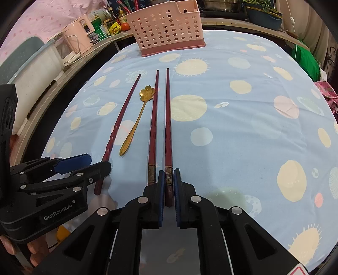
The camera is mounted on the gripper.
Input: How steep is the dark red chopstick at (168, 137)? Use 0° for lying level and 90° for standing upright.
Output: 1°.
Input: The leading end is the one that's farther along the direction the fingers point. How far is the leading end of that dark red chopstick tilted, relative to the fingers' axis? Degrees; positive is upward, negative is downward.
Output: 44
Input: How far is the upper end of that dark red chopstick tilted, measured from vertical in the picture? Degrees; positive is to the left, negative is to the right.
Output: 1
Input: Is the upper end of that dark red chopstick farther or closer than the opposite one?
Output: Farther.
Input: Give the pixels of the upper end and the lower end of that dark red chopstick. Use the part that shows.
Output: (167, 68) and (169, 207)
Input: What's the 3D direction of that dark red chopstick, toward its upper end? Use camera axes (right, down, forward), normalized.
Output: x=-0.01, y=-0.84, z=0.55
